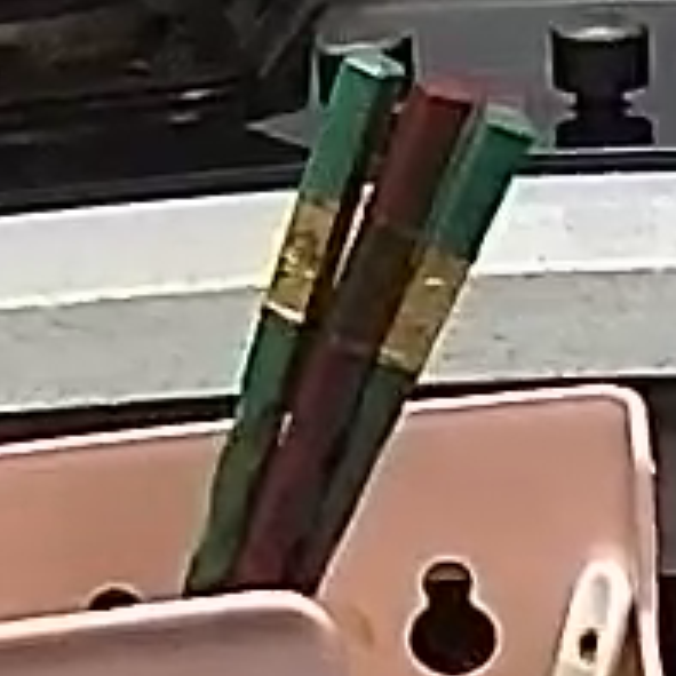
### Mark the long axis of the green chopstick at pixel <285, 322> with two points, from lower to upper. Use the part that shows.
<199, 598> and <375, 48>

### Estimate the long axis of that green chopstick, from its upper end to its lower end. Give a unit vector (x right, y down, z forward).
(-0.28, 0.86, 0.42)

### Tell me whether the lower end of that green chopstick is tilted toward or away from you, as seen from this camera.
Away.

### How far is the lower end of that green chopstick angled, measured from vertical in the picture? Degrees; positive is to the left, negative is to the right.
18

